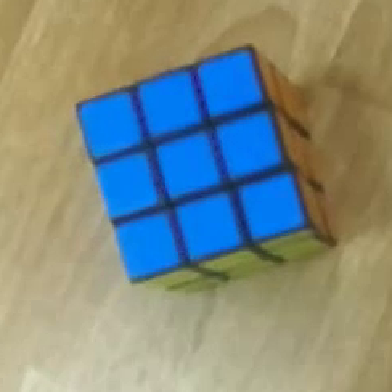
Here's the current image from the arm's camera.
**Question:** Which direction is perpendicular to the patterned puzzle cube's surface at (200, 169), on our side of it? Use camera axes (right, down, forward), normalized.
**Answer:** [-0.27, -0.11, -0.96]

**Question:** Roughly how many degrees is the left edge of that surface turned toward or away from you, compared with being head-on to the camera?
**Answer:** Away from me by 16°

